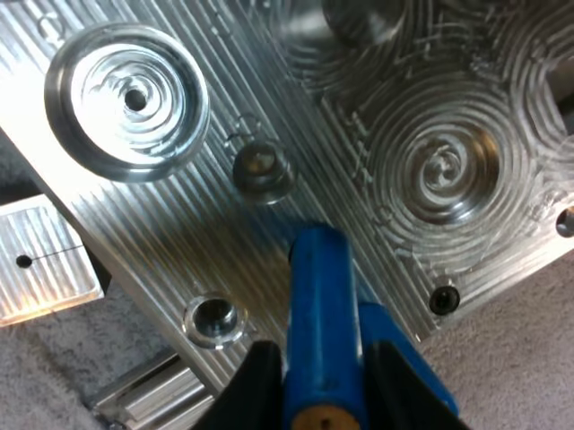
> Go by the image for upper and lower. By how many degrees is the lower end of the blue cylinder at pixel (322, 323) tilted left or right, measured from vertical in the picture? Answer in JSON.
{"direction": "none", "degrees": 0}
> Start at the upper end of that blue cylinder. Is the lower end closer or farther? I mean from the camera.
Closer.
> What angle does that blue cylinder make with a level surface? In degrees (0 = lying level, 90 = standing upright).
77°.
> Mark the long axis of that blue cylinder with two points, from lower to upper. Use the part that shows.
(323, 428) and (322, 227)
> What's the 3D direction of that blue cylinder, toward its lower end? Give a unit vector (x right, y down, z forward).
[-0.06, 0.37, -0.93]
